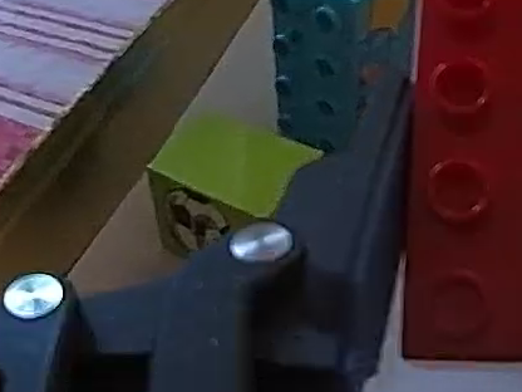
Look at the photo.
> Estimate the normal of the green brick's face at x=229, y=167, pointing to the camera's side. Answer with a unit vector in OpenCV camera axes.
(-0.06, -0.71, -0.70)
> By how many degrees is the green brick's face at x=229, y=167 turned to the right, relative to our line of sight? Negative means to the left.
-7
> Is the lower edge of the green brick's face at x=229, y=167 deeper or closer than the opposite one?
Closer.
